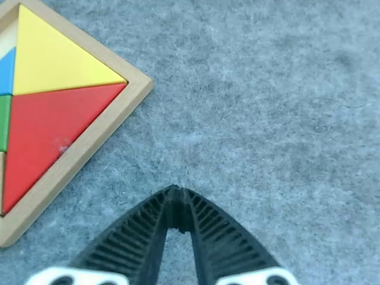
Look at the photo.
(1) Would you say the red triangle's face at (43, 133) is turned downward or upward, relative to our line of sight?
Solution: up
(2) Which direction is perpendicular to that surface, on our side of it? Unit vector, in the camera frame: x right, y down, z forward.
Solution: (-0.03, -0.29, -0.96)
